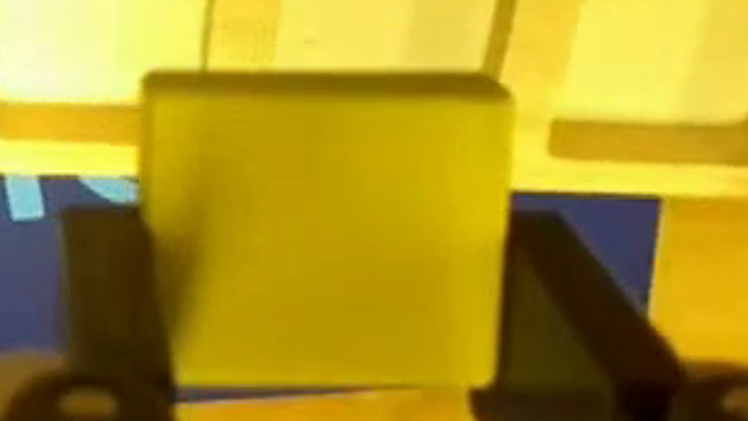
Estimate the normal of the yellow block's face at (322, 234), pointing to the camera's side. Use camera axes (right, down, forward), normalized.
x=0.22, y=0.26, z=-0.94
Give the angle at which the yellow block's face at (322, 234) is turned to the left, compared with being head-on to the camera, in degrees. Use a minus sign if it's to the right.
-12
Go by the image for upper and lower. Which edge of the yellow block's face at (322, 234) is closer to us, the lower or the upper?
the upper edge
